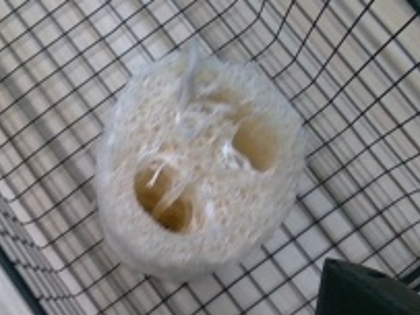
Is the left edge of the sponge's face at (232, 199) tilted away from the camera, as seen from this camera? no
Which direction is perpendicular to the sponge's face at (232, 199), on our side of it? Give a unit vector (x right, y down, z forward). [0.26, -0.12, -0.96]
